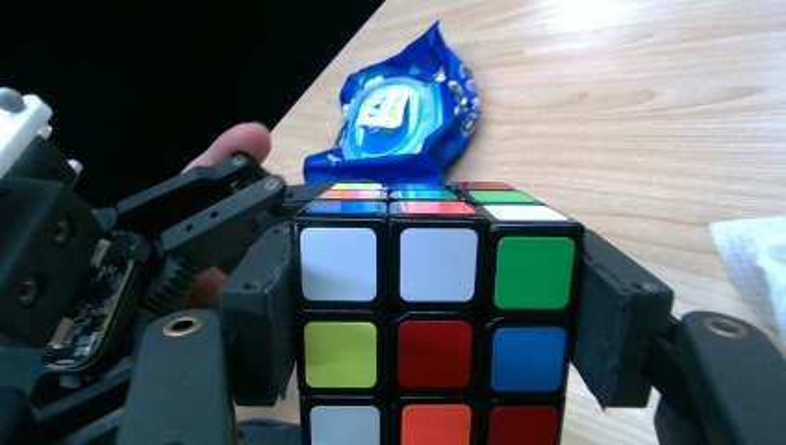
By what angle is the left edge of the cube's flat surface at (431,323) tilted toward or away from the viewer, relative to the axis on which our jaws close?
2° toward.

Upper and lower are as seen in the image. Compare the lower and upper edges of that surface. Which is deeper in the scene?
Lower.

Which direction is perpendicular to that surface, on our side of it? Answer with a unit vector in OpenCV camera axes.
x=0.03, y=0.18, z=-0.98

